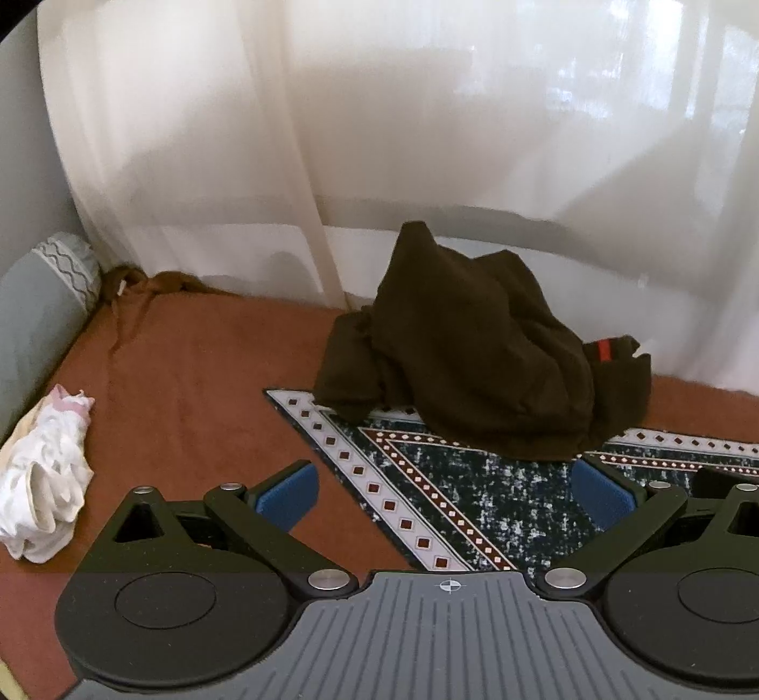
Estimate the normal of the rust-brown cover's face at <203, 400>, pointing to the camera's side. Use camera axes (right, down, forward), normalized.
[-0.06, -0.75, -0.66]
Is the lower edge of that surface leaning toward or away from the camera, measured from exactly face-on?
Toward
